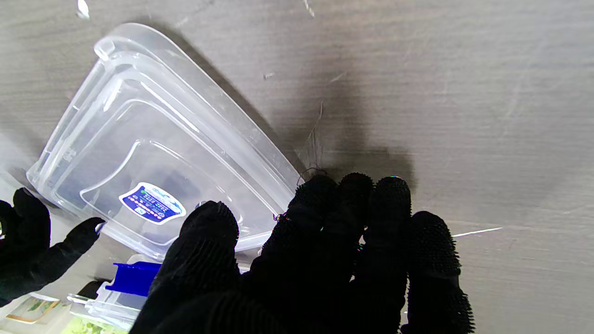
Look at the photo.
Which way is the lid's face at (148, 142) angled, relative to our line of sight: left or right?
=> left
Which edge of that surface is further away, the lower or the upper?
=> lower
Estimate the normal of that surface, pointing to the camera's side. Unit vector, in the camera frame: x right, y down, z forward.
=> x=-0.20, y=0.68, z=-0.71
